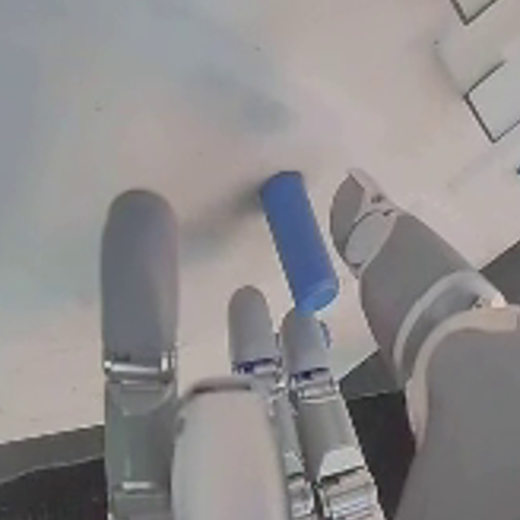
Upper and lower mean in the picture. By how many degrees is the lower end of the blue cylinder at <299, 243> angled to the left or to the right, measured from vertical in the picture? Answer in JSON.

{"direction": "right", "degrees": 18}

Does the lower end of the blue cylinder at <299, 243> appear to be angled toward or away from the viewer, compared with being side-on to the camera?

toward

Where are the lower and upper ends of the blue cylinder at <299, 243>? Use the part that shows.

<322, 310> and <277, 174>

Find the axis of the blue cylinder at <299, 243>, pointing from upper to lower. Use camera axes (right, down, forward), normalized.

[0.30, 0.79, -0.53]

